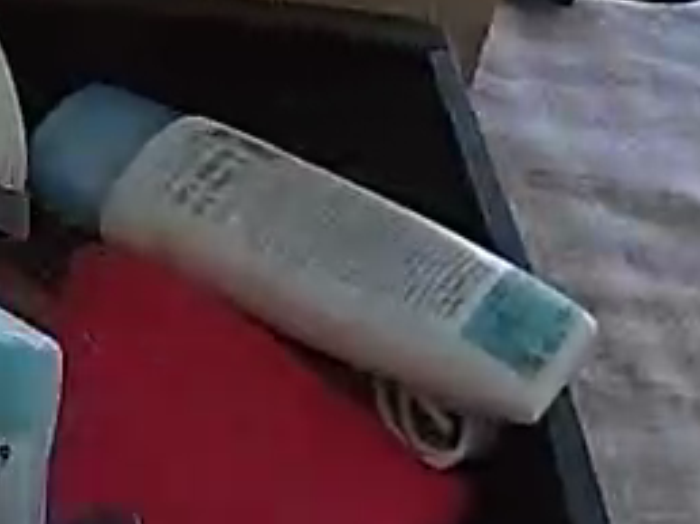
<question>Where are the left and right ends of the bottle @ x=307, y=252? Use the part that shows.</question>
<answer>x=41, y=119 and x=570, y=386</answer>
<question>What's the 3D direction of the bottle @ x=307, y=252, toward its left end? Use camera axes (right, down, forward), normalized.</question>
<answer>[-0.85, -0.42, 0.32]</answer>
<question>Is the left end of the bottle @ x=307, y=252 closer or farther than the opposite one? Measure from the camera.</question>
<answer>farther</answer>
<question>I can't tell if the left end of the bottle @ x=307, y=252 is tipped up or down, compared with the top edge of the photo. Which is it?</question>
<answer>up</answer>
